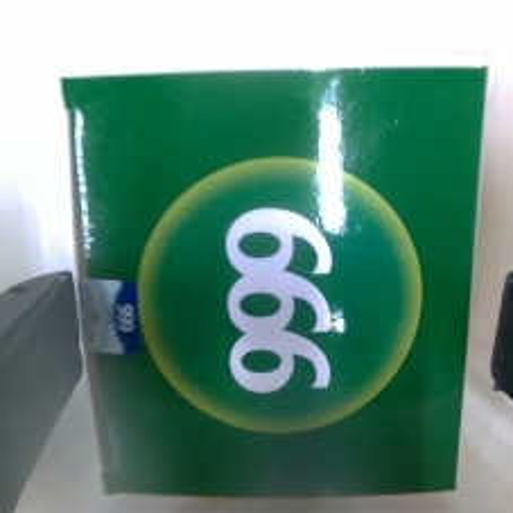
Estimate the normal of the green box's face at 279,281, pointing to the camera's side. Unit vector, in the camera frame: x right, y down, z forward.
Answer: x=-0.02, y=0.17, z=-0.99
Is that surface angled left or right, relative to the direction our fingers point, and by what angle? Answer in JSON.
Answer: {"direction": "left", "degrees": 3}
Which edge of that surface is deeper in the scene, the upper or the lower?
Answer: Lower
